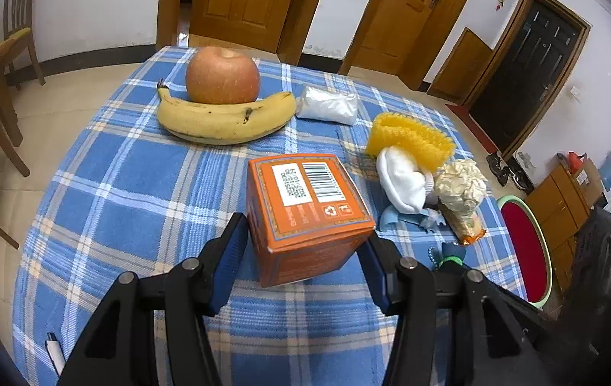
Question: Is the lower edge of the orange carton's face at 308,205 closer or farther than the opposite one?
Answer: closer

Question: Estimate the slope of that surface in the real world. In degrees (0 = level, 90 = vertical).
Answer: 9 deg

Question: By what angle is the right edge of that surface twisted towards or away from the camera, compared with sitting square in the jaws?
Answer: 7 deg away

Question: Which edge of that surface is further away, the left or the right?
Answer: right

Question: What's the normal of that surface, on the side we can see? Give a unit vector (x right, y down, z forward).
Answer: (0.14, -0.58, -0.80)

